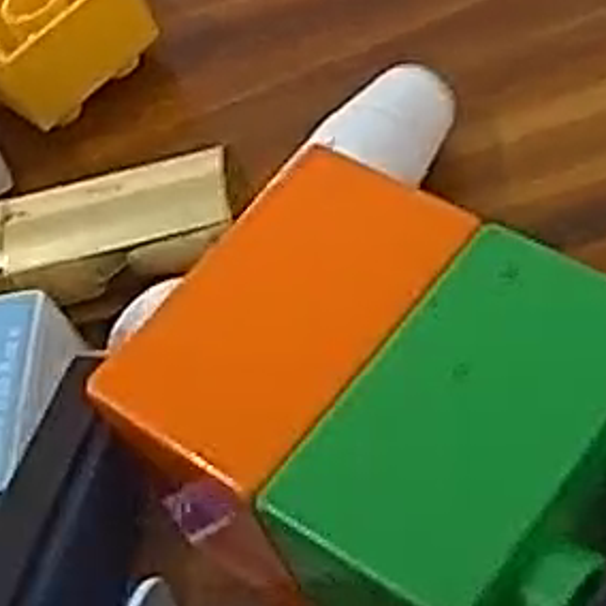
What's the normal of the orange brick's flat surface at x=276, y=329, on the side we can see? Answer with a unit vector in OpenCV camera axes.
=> [-0.20, -0.56, -0.80]
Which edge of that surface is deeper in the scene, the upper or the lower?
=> The upper edge.
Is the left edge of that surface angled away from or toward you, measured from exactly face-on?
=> Away from me.
